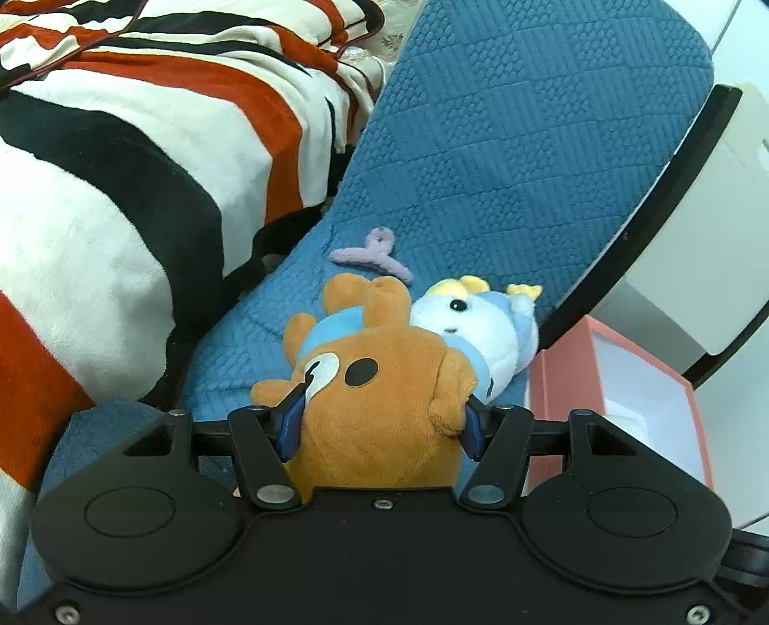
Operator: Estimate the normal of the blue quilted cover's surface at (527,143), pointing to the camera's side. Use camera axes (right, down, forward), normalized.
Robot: x=-0.34, y=0.56, z=-0.76
